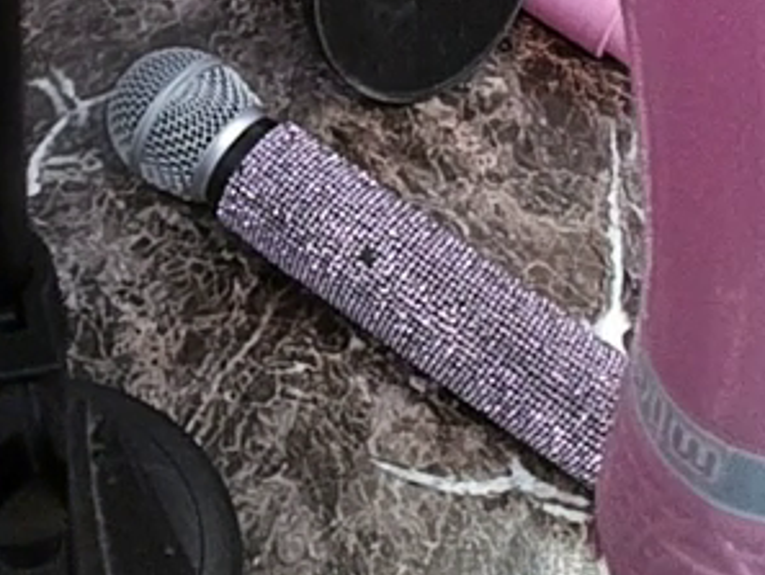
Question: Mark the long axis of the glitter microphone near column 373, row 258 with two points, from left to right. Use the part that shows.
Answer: column 120, row 80 and column 626, row 435

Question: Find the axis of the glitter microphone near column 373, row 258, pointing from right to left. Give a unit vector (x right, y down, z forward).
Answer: [-0.81, -0.58, 0.10]

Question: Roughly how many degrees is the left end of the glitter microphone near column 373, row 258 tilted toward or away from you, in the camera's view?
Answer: 8 deg away from me

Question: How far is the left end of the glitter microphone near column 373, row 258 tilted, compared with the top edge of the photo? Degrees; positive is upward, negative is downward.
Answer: 35

